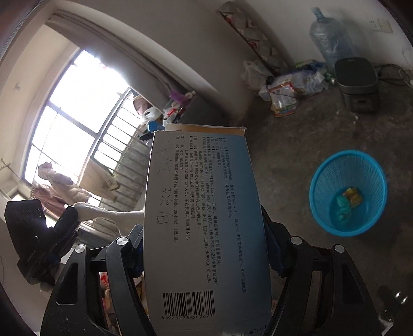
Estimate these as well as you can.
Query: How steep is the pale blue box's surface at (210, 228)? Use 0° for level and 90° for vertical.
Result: 57 degrees
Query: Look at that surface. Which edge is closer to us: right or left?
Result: Left
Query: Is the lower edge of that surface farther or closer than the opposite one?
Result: Closer
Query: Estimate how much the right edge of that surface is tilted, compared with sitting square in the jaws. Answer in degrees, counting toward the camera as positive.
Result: -11
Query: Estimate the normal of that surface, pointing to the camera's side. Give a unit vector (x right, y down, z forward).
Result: x=0.18, y=-0.52, z=-0.84
